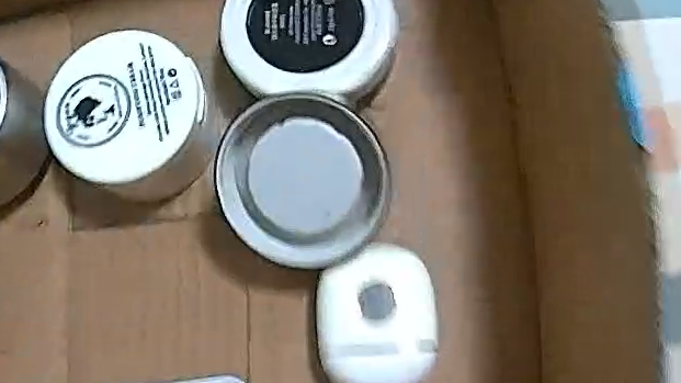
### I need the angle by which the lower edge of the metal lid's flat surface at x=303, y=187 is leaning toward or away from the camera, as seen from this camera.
0 degrees

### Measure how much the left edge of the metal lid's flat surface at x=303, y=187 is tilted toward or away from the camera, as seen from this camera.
Away from the camera by 5 degrees

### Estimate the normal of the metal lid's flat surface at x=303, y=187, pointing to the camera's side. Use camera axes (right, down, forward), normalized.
[-0.04, 0.01, -1.00]

